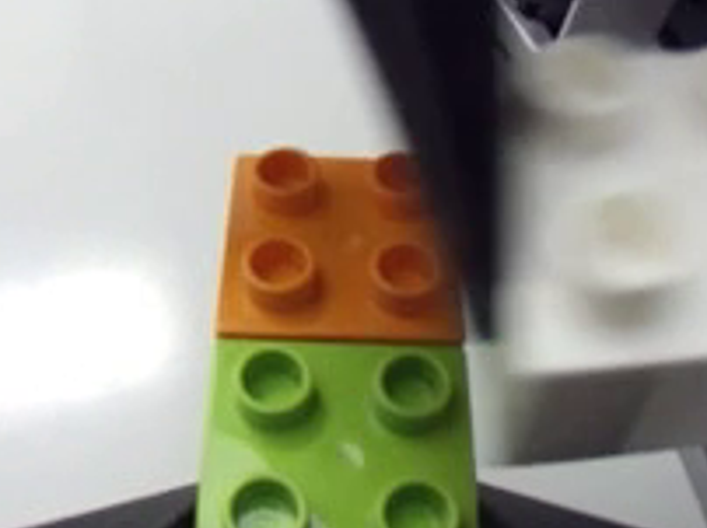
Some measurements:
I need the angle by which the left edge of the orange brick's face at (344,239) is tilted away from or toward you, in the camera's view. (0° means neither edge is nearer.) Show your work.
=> Normal (right, down, forward): x=0.00, y=-0.53, z=-0.85
Result: Away by 1°.
